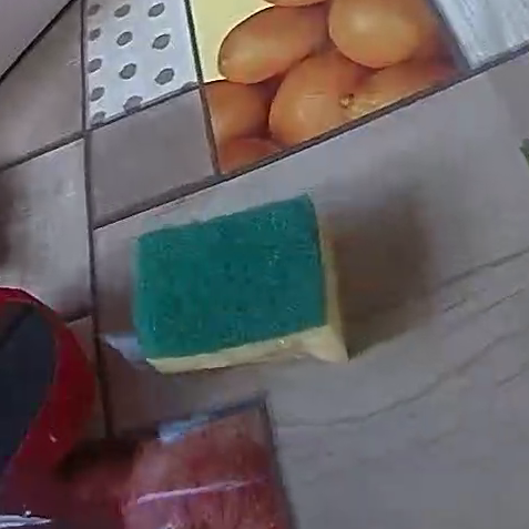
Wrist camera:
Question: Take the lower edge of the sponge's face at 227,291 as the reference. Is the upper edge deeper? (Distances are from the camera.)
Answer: yep

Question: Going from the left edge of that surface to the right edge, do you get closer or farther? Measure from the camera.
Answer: closer

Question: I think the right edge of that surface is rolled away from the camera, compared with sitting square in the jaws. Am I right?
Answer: nope

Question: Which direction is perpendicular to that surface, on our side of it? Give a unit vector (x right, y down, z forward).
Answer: [-0.37, -0.33, -0.87]

